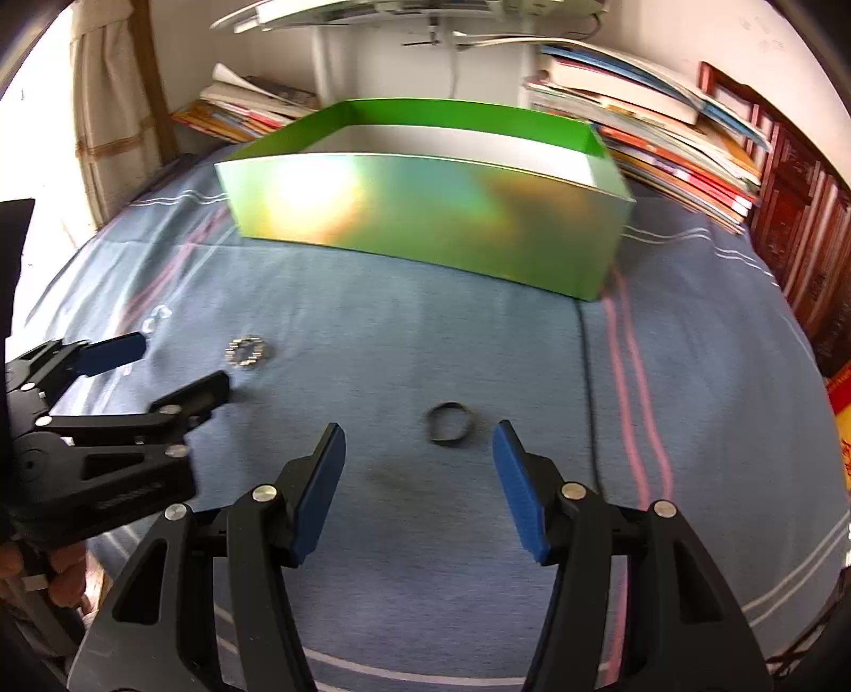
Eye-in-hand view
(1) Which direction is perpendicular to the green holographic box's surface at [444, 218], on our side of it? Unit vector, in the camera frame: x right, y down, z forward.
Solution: [-0.31, 0.77, -0.56]
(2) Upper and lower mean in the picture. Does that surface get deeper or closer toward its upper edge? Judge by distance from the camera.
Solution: Closer.
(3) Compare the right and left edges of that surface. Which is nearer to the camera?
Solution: Right.
